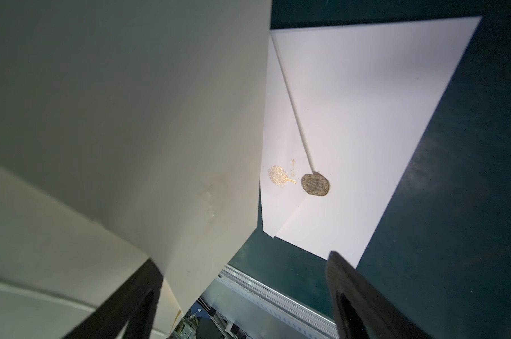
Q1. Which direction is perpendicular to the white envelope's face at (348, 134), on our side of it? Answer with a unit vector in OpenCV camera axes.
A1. (-0.46, 0.60, -0.66)

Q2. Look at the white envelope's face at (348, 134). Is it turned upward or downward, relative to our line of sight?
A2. Down.

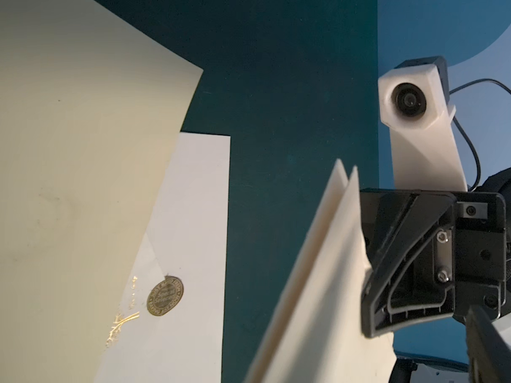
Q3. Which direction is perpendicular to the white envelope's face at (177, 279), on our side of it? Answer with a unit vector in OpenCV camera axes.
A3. (0.75, 0.13, -0.65)

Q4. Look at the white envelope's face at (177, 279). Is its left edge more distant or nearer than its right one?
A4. Nearer.

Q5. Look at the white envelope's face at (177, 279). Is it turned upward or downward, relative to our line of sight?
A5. Down.

